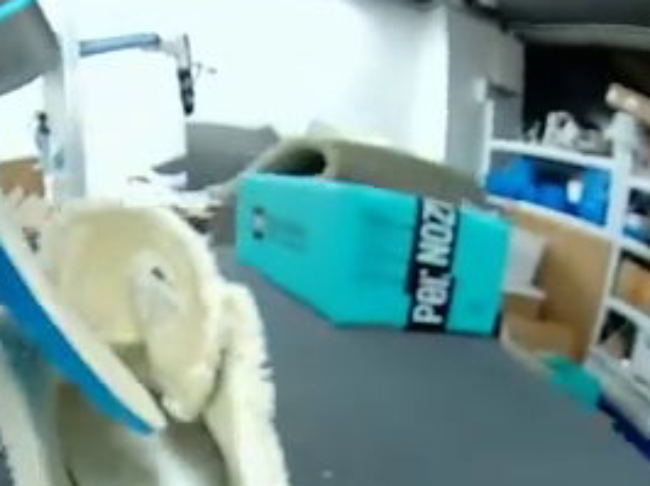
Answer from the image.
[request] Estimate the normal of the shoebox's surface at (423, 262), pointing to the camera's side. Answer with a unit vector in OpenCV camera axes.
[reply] (0.43, 0.17, -0.89)
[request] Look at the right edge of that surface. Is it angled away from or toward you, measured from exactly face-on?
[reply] Away from me.
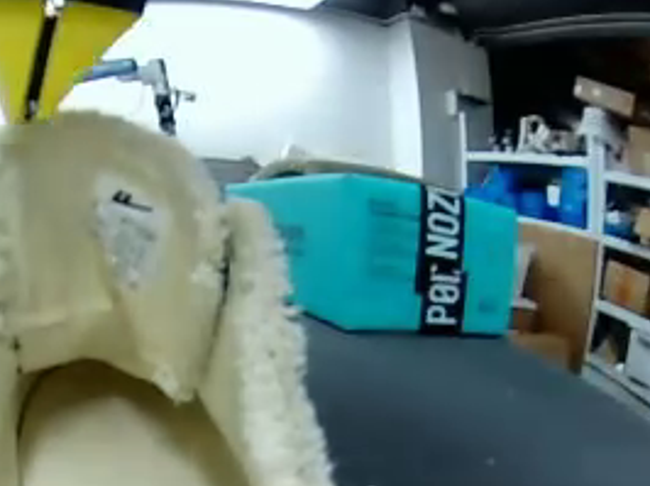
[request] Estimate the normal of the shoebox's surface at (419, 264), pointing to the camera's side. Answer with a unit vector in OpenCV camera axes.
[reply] (0.47, 0.07, -0.88)
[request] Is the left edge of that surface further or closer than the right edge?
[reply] Closer.
